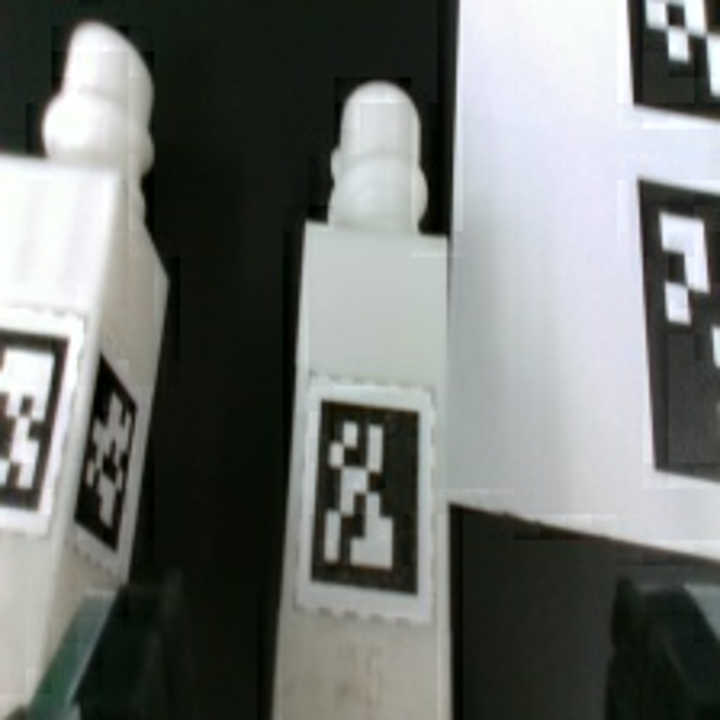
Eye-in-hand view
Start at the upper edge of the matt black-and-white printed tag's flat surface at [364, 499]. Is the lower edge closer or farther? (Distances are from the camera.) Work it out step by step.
Normal (right, down, forward): [-0.01, -0.39, -0.92]
Result: Closer
